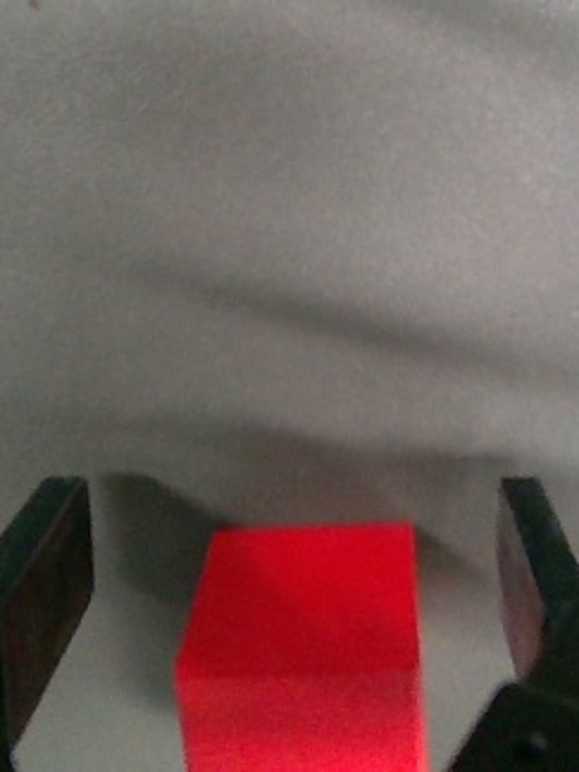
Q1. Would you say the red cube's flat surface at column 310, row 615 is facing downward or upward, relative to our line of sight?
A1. upward

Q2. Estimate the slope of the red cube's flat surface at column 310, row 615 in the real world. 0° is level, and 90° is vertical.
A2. 84°

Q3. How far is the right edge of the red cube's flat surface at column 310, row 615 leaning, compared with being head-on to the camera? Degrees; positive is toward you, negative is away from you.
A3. 6

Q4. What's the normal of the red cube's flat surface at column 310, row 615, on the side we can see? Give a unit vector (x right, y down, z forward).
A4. [-0.08, -0.88, -0.47]

